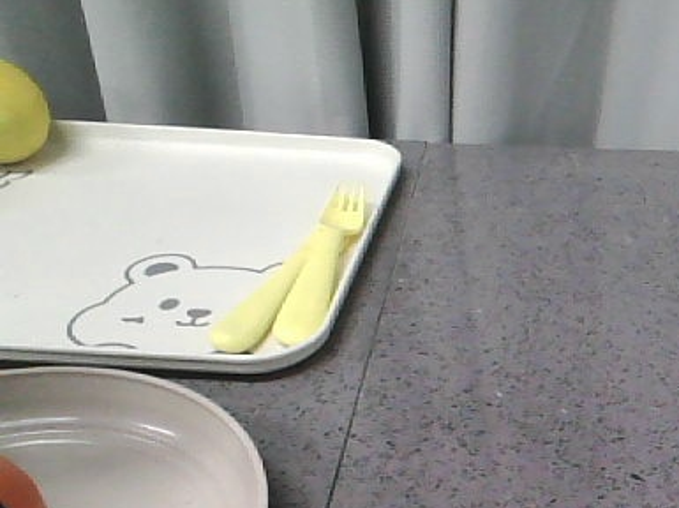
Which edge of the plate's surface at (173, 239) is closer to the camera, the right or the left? The right edge.
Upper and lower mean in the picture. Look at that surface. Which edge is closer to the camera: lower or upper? The lower edge.
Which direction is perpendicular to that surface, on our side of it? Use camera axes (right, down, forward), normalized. x=-0.09, y=-0.88, z=-0.47
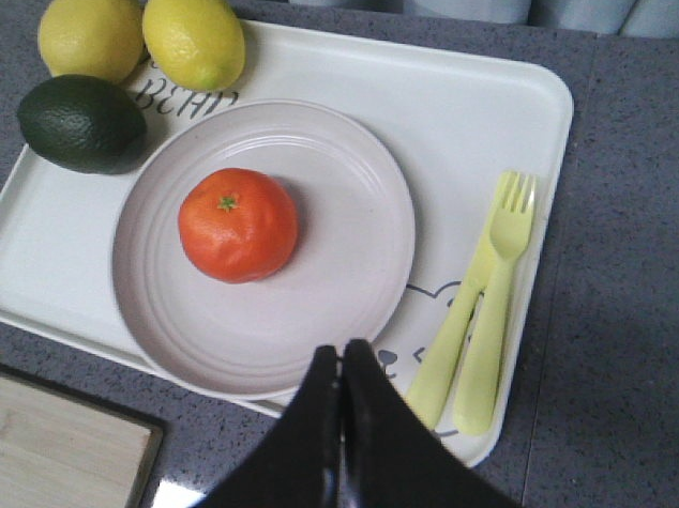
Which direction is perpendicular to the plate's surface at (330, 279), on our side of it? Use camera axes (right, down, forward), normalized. x=-0.15, y=-0.30, z=-0.94
